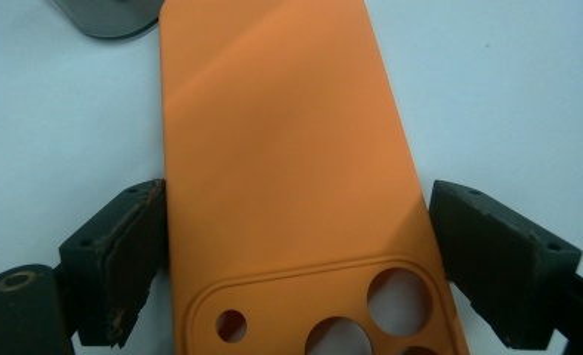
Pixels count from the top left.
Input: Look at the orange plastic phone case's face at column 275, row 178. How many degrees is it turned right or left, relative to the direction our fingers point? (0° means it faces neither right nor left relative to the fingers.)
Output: 0°
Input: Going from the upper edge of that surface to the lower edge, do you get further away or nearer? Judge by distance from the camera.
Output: Nearer
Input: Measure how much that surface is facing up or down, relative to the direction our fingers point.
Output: 36° up
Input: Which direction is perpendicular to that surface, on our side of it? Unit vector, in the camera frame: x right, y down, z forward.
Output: [0.06, -0.32, -0.94]
